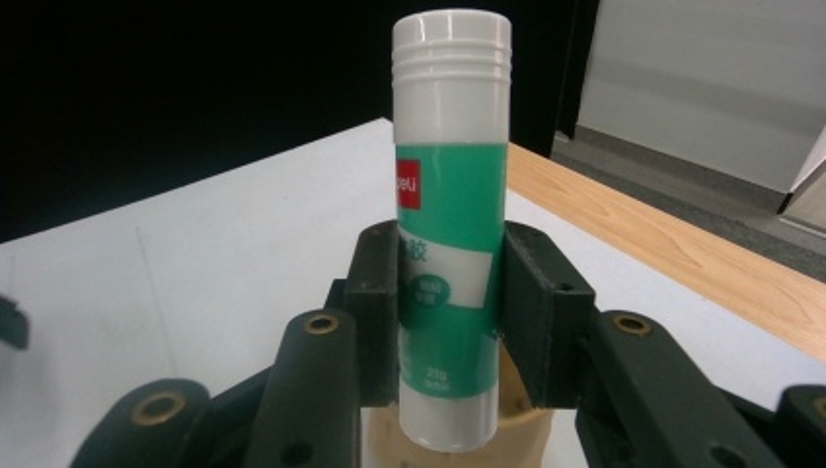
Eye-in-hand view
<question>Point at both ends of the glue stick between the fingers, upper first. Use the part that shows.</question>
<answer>[451, 10] and [452, 451]</answer>
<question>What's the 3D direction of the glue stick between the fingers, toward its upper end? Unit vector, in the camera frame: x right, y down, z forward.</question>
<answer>[-0.02, -0.98, -0.17]</answer>
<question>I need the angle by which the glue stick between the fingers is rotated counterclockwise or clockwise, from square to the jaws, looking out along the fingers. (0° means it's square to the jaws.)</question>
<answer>Counterclockwise by 1°.</answer>
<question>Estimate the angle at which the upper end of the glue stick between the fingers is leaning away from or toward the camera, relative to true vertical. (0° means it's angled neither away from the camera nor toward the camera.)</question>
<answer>Away by 28°.</answer>
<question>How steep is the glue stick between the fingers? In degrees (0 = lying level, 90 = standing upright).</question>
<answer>62°.</answer>
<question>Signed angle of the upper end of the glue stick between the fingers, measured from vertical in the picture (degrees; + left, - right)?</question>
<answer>0</answer>
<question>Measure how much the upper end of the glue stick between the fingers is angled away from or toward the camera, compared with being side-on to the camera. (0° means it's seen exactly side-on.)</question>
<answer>Toward by 12°.</answer>
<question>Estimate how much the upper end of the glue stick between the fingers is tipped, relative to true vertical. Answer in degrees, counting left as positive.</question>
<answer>-1</answer>
